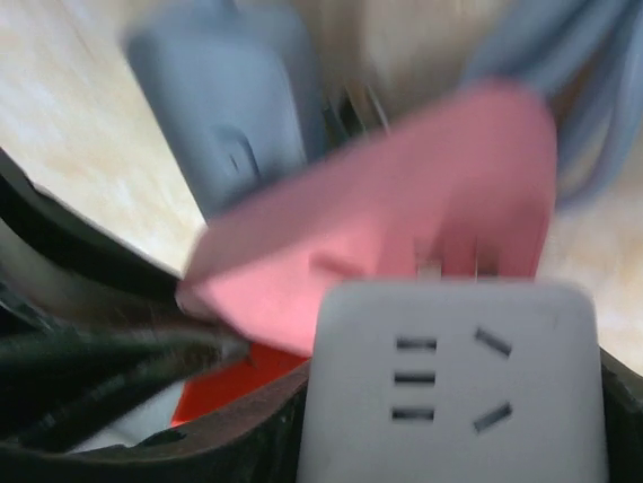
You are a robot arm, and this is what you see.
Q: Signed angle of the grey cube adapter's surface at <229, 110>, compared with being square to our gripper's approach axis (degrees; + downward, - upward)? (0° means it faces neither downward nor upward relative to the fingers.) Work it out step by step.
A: Normal (right, down, forward): (-0.24, 0.68, -0.69)
Fingers: (0.20, -0.72, 0.66)
Result: -3
